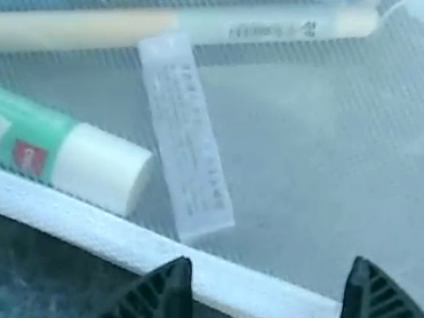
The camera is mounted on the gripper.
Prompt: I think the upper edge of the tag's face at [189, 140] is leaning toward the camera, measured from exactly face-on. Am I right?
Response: No

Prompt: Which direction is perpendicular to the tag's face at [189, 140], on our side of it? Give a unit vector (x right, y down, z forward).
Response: x=0.03, y=-0.28, z=-0.96

